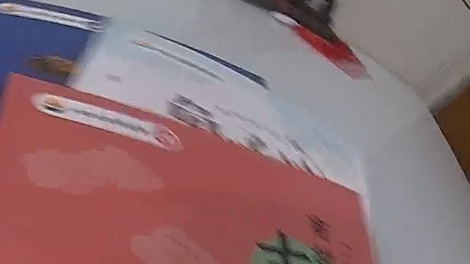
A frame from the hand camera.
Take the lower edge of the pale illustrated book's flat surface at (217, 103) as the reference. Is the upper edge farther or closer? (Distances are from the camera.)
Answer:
farther
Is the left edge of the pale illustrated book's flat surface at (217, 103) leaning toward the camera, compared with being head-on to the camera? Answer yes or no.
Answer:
yes
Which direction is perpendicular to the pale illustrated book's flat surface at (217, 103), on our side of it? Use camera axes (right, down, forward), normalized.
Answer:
[0.54, -0.66, -0.52]
